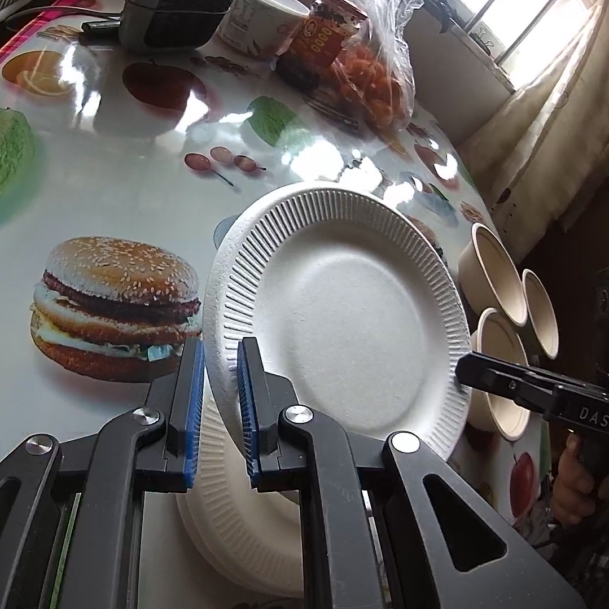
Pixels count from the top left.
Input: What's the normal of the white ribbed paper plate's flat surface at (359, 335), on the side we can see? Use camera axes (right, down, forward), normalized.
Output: [0.53, -0.30, -0.80]
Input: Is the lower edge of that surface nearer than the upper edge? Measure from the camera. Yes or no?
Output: Yes.
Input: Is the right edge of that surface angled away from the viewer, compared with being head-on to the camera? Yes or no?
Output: Yes.
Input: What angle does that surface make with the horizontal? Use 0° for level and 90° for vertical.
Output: 6 degrees.
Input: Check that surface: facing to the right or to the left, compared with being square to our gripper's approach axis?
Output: To the right.
